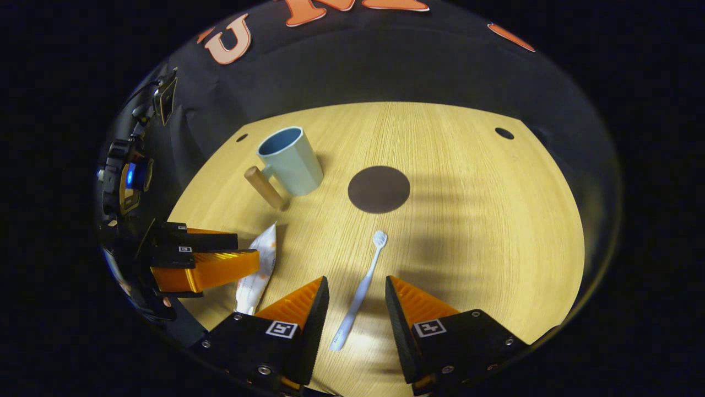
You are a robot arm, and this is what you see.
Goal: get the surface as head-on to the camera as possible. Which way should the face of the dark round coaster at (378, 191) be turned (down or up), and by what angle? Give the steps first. Normal (right, down, forward): [-0.19, -0.54, -0.82]
Result: turn it down by 36°
